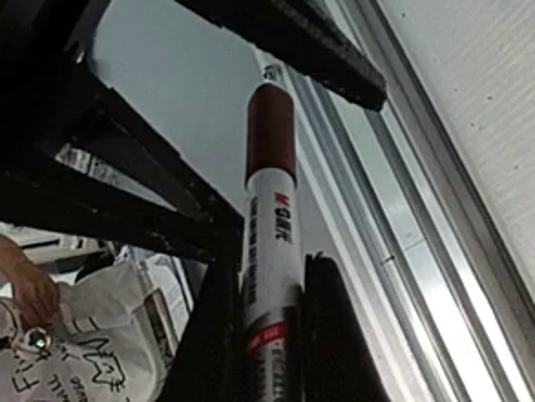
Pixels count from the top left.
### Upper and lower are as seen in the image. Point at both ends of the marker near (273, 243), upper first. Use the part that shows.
(274, 84) and (271, 401)

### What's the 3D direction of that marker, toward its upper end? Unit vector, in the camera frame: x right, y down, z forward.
[0.01, -0.52, 0.85]

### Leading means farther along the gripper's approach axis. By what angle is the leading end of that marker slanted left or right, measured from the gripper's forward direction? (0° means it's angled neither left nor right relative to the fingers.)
0°

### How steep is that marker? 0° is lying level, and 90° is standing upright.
29°

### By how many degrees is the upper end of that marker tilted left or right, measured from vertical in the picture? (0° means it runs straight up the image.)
0°

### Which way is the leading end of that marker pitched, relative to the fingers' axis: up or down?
down

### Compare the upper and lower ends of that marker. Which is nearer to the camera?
the lower end

